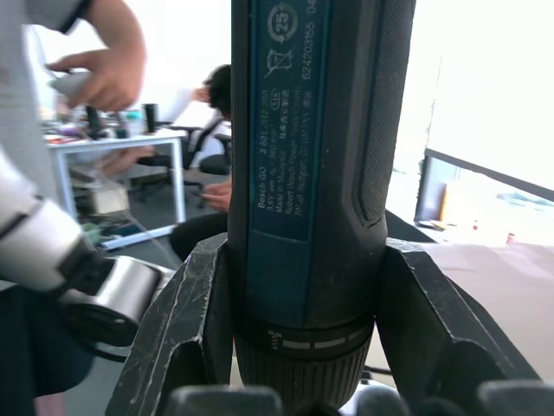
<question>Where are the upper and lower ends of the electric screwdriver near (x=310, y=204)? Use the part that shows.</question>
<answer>(x=324, y=0) and (x=296, y=407)</answer>
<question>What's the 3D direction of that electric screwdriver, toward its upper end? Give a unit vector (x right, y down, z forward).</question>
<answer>[0.03, -0.94, -0.35]</answer>
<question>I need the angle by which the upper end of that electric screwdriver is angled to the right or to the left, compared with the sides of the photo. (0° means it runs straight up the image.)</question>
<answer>4 degrees to the right.</answer>
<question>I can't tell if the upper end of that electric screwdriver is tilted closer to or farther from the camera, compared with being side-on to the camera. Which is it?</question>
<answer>Closer to the camera.</answer>
